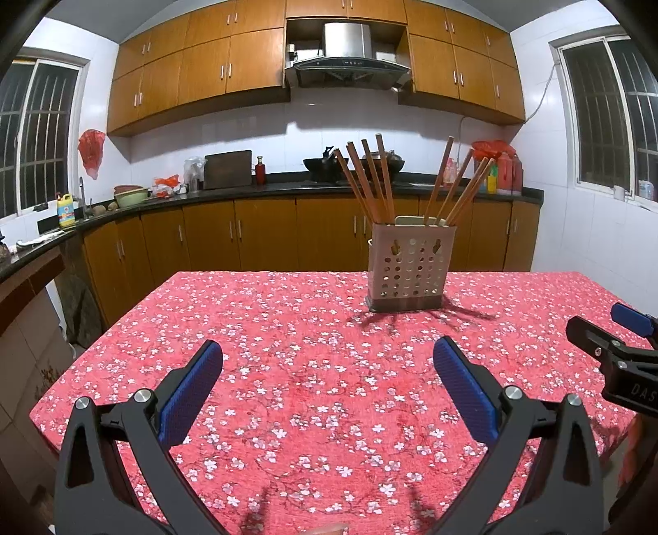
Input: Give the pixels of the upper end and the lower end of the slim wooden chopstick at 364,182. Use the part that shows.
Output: 348,142 and 378,223
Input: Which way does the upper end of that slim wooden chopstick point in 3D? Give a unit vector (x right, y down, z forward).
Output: (-0.37, -0.71, -0.60)
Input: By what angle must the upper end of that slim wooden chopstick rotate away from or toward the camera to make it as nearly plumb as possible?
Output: turn it 22° away from the camera
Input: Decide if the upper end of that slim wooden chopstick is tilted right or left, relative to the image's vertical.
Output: left
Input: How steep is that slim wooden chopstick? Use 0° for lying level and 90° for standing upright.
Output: 61°
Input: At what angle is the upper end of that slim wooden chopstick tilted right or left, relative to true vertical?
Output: 20° left
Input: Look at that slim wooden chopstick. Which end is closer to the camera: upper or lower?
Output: upper
